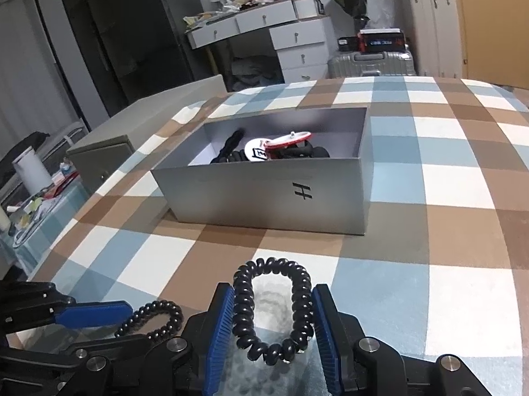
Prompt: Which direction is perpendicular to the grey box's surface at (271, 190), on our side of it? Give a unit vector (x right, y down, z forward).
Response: x=-0.36, y=0.61, z=-0.70

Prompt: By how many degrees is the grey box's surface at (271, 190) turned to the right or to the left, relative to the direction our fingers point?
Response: Left by 23 deg

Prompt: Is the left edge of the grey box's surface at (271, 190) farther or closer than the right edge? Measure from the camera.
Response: Farther

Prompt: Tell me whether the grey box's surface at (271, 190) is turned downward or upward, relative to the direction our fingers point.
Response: Down

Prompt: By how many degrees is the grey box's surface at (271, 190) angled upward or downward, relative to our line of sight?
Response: Down by 39 deg

